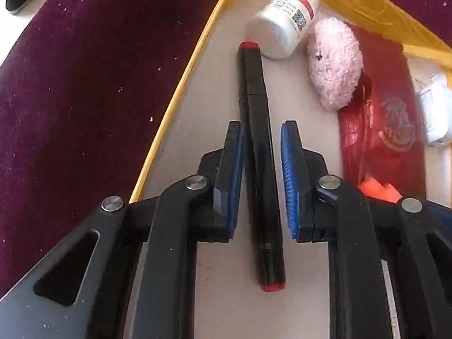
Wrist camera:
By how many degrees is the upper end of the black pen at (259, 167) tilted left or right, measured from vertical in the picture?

6 degrees left.

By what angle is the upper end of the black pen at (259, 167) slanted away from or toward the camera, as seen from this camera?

12 degrees away.

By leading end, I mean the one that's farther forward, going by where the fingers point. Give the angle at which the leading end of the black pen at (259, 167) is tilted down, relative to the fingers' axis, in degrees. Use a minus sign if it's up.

-43

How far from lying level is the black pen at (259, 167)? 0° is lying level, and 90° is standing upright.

4 degrees.

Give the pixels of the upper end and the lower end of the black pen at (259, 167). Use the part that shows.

(248, 41) and (272, 291)

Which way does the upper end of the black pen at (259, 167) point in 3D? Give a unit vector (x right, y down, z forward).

x=-0.05, y=-0.98, z=0.17

